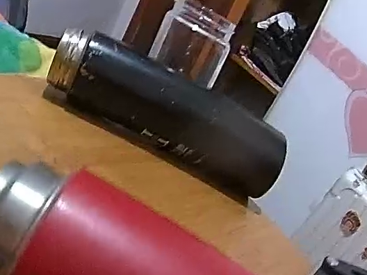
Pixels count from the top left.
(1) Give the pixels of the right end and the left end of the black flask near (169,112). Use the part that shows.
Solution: (275,182) and (55,51)
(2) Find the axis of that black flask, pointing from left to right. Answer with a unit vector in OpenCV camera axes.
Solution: (0.84, 0.47, 0.27)
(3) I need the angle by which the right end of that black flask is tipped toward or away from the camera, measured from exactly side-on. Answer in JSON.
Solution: {"direction": "away", "degrees": 14}
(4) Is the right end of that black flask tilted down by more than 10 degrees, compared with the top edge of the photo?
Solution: Yep.
